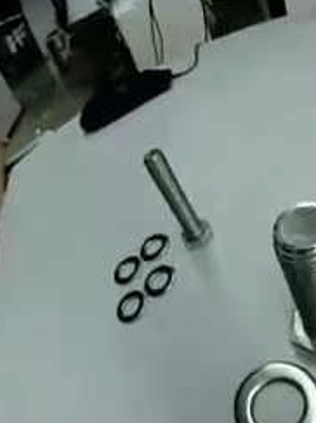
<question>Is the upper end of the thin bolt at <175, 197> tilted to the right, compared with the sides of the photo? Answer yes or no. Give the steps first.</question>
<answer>Ends: upper <149, 151>; lower <203, 244>
Result: no</answer>
